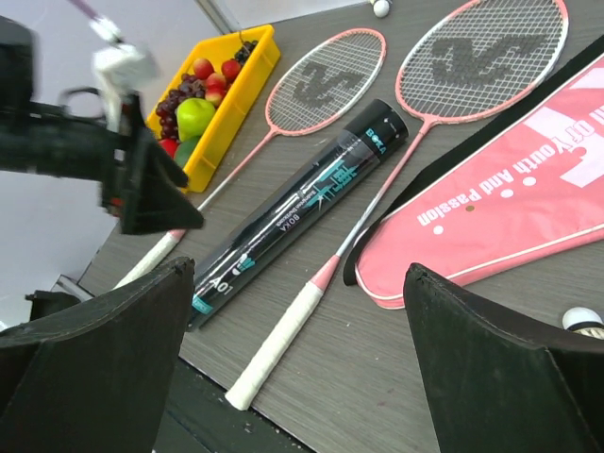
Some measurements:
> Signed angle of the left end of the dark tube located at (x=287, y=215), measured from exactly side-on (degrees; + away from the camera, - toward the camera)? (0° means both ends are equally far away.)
6
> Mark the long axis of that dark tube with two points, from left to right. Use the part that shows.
(x=176, y=318) and (x=396, y=113)
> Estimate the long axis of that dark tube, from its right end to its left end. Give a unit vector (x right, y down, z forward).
[-0.73, 0.68, 0.09]
